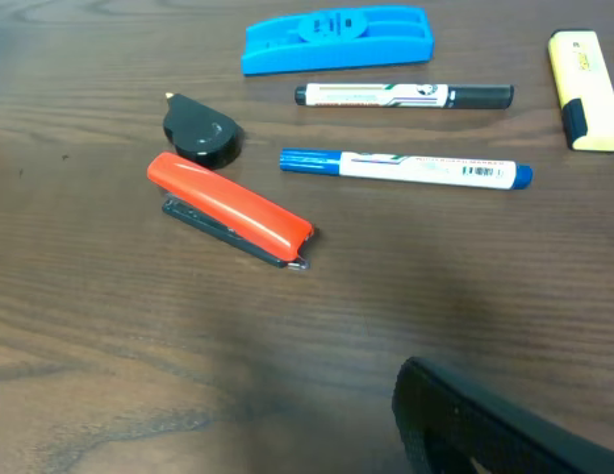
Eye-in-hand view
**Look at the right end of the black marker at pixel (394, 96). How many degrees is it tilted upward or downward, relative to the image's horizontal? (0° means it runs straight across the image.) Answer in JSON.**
{"direction": "down", "degrees": 1}

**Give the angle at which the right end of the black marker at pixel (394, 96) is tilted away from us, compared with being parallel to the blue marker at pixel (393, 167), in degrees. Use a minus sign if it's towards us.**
2

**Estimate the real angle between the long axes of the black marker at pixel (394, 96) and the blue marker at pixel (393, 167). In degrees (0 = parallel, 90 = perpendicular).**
2°.

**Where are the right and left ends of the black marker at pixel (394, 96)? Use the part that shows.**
(512, 97) and (294, 94)

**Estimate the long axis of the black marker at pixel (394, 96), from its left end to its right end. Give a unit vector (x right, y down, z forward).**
x=0.99, y=0.12, z=-0.07

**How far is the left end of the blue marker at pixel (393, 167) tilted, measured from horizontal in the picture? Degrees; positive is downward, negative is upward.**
-4

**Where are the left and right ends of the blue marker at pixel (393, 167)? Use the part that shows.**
(280, 159) and (532, 178)

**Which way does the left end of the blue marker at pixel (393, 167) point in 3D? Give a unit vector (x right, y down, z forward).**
x=-0.99, y=-0.14, z=0.10

